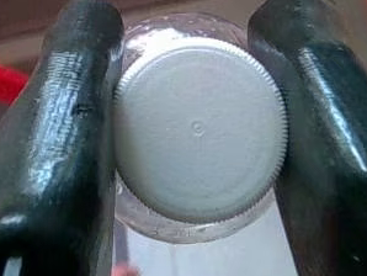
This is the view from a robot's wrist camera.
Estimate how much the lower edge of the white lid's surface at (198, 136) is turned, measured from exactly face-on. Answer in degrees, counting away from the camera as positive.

7

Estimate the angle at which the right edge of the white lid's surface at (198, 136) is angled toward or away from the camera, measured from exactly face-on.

0°

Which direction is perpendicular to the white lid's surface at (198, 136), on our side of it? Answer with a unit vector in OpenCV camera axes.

[-0.04, 0.12, -0.99]

